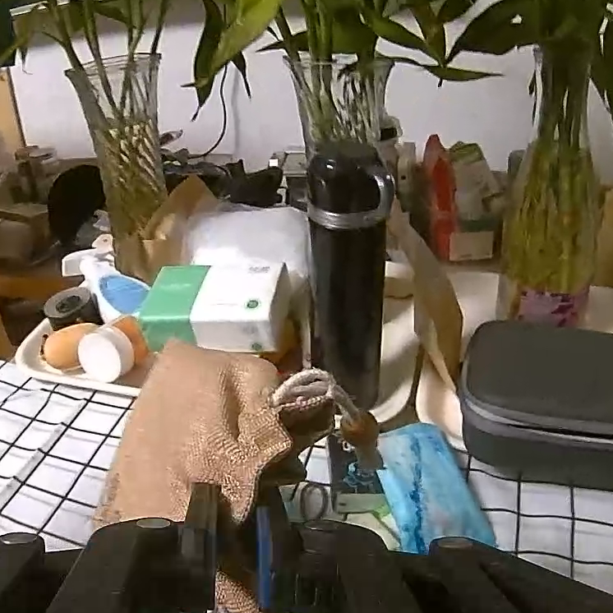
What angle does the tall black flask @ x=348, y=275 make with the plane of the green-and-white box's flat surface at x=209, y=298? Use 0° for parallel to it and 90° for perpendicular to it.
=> 80 deg
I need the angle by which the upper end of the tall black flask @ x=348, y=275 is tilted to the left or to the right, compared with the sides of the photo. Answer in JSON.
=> {"direction": "none", "degrees": 0}
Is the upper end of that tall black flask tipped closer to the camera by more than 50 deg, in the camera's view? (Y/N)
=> N
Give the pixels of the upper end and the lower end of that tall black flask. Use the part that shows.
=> x=345, y=143 and x=346, y=408
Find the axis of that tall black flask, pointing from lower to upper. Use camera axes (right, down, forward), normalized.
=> [-0.03, -0.83, -0.55]
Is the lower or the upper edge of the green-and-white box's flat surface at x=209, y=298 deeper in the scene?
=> The upper edge
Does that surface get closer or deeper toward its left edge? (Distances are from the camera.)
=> Deeper
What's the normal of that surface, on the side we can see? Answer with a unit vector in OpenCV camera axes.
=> [-0.14, -0.75, -0.65]
